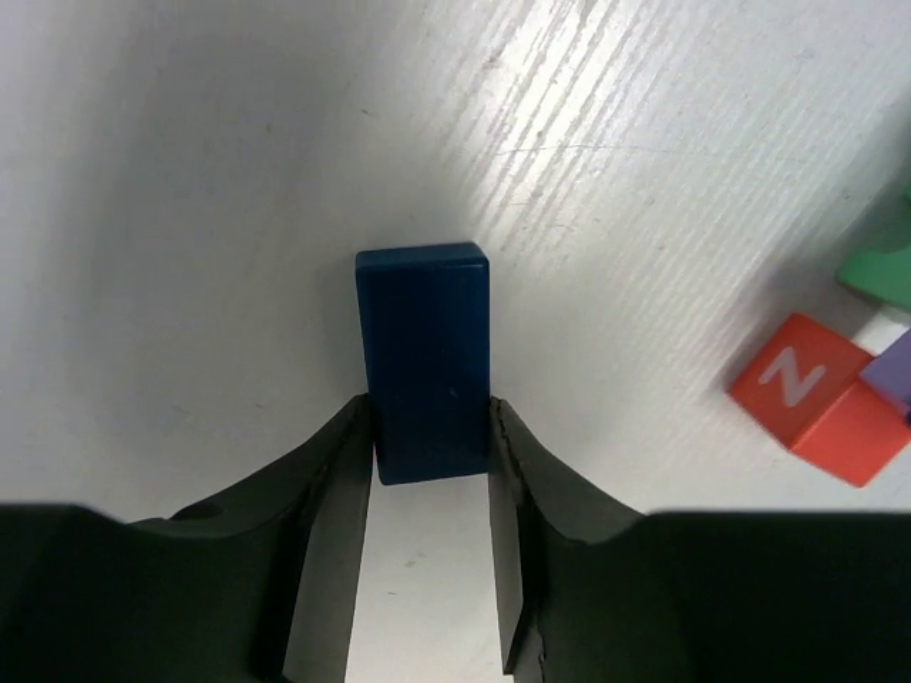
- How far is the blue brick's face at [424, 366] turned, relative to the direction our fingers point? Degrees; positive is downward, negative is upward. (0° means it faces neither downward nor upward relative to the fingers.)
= -24
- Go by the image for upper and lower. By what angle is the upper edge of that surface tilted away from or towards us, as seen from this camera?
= 29 degrees towards us
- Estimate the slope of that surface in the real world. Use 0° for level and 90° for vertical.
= 3 degrees
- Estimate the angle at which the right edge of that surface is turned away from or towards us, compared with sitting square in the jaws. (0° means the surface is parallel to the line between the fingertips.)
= 8 degrees away from us
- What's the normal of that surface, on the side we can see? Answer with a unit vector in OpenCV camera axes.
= x=0.13, y=0.44, z=-0.89
